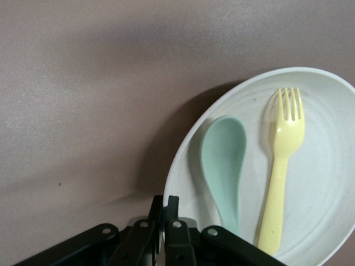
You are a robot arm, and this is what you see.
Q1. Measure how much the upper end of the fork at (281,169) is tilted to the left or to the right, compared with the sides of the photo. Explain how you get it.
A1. Ends: upper (297,88); lower (265,252)
Result: Right by 11 degrees.

